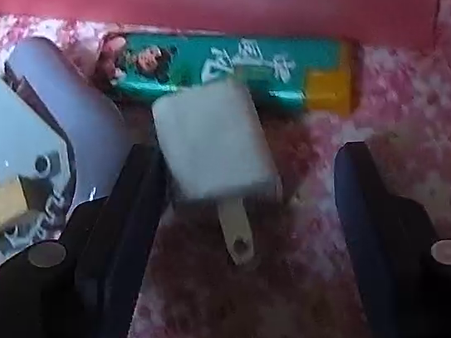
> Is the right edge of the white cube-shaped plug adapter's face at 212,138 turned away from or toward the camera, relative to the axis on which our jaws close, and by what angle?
8° toward
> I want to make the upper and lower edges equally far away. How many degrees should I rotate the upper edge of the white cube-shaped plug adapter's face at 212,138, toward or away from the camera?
Turn it 22° toward the camera
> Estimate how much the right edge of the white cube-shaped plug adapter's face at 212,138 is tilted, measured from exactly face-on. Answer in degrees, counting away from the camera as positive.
-13
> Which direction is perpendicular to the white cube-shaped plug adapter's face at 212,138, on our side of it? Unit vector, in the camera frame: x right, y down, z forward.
x=-0.18, y=-0.32, z=-0.93
